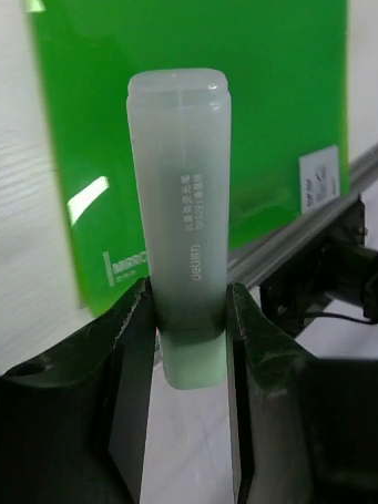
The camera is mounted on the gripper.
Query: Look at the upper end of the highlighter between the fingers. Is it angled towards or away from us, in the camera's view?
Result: towards us
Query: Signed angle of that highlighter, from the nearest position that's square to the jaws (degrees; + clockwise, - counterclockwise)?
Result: 0
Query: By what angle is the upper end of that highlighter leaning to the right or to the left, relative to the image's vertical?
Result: to the left by 3°
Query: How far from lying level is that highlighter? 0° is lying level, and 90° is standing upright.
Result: 13°
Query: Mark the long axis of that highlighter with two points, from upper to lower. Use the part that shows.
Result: (177, 68) and (195, 389)
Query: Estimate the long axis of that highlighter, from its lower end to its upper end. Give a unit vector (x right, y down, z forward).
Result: (-0.04, -0.76, -0.64)
